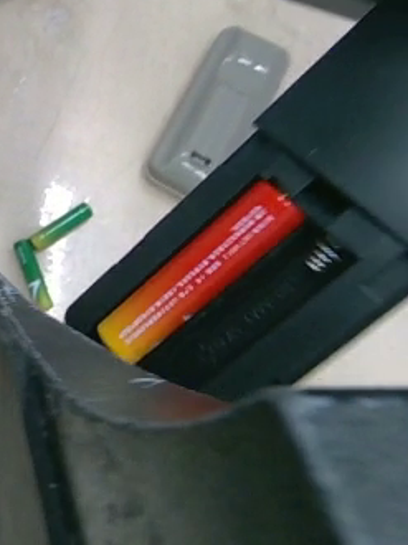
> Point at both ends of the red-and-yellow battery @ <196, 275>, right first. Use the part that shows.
<286, 195> and <111, 350>
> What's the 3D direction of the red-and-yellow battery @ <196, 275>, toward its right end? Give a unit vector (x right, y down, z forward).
[0.72, -0.69, -0.04]
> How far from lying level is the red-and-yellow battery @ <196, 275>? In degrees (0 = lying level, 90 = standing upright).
31 degrees
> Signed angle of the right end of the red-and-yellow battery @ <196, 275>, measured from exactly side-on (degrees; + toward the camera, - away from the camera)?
3
